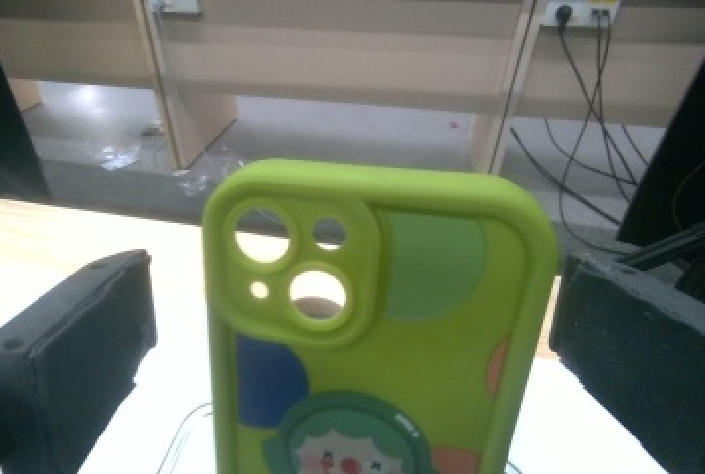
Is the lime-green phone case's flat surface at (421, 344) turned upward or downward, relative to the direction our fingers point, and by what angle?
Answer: Down by 2 deg.
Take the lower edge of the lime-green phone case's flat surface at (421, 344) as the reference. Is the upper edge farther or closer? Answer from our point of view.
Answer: Closer.
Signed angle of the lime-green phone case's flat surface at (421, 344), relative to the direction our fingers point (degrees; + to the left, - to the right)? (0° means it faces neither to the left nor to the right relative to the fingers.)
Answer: 9
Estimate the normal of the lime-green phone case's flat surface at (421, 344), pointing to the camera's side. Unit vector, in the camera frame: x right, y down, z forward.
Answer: [-0.06, 0.31, -0.95]
